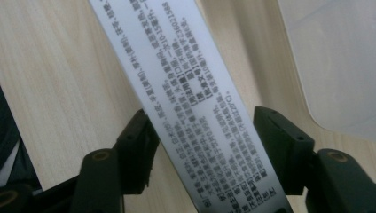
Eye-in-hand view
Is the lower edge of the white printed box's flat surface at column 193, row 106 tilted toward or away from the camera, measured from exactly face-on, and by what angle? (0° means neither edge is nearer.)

Away from the camera by 3°.

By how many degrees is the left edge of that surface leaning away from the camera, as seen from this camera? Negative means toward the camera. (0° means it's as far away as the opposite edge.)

-7

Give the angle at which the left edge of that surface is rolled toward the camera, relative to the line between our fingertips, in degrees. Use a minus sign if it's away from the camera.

5

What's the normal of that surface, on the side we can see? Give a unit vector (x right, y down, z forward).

[0.10, 0.05, -0.99]

